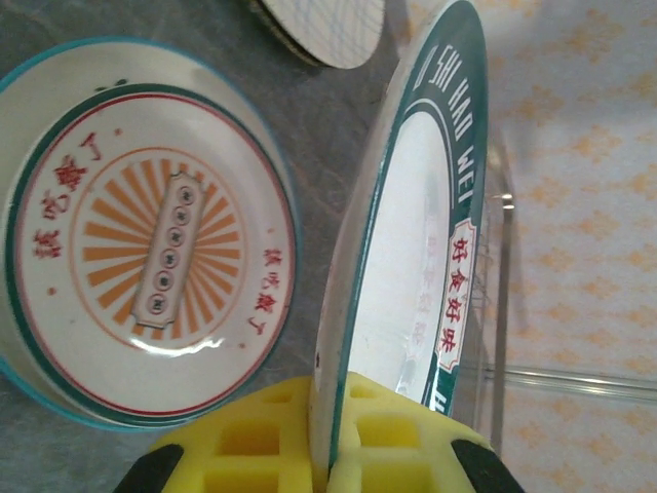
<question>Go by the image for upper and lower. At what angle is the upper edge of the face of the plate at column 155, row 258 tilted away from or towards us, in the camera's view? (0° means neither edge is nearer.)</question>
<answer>2° away</answer>
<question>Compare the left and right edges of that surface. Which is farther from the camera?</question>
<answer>right</answer>
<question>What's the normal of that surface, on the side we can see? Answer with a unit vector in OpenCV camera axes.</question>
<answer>[0.83, -0.05, -0.56]</answer>
